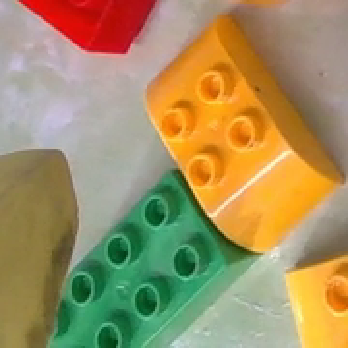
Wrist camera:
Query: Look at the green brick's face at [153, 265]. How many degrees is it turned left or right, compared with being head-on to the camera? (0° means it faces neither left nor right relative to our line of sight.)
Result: Left by 36 deg
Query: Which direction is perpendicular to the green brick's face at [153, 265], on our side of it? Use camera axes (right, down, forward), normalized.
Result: x=-0.57, y=0.07, z=-0.82
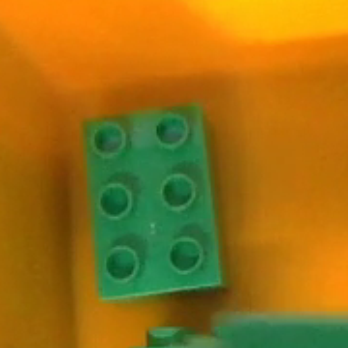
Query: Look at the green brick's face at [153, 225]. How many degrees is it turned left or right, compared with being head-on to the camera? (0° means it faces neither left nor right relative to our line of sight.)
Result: Left by 11 deg
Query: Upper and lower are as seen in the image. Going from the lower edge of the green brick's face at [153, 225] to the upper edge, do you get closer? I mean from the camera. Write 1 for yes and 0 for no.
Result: 0
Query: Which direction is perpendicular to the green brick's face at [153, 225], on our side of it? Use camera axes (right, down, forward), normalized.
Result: x=-0.17, y=-0.26, z=-0.95
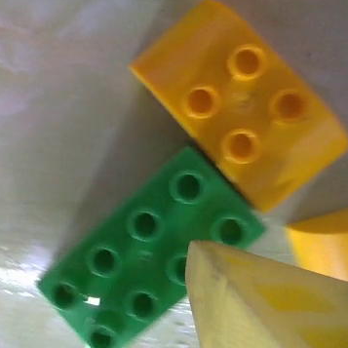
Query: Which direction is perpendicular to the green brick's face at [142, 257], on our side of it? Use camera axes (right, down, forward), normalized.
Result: x=0.02, y=0.08, z=-1.00
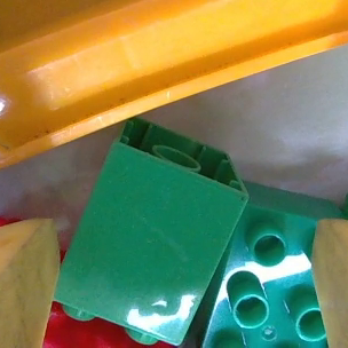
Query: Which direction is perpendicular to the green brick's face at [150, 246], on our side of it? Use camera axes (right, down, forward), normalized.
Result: x=0.03, y=0.31, z=-0.95
